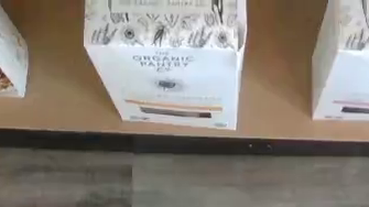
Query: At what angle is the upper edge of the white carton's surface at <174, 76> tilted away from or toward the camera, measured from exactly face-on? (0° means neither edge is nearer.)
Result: toward by 67 deg
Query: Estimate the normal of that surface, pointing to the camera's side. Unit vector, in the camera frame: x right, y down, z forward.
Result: (-0.06, 0.93, -0.35)
